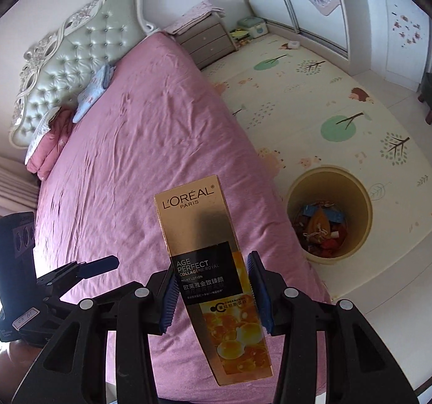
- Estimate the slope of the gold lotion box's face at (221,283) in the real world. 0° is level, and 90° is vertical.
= 24°
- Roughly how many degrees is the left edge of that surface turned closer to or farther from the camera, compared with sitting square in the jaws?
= 5° farther from the camera
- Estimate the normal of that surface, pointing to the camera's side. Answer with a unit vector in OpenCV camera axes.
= (-0.09, -0.15, -0.98)
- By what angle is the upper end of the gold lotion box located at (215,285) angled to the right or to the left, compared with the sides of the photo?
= 17° to the left
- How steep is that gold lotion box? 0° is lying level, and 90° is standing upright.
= 14°
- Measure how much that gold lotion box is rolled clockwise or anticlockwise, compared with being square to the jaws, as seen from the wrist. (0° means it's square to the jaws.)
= 17° anticlockwise
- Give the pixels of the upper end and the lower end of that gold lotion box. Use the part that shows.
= (186,182) and (247,383)
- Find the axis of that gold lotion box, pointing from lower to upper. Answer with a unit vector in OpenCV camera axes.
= (-0.27, -0.95, 0.17)
